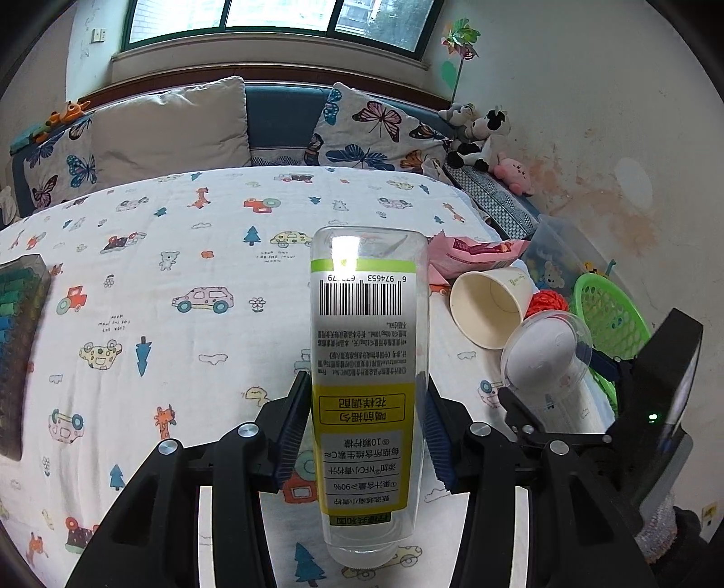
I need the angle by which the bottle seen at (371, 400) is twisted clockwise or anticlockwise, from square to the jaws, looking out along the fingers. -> 0°.
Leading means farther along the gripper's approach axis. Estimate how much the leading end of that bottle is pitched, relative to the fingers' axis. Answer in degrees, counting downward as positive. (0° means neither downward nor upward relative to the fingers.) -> -73
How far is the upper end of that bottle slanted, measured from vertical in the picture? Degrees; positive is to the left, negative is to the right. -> -1
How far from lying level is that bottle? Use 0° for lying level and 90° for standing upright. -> 36°.
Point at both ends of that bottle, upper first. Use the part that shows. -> (373, 226) and (366, 569)
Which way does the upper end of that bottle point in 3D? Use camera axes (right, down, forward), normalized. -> [0.01, -1.00, 0.08]
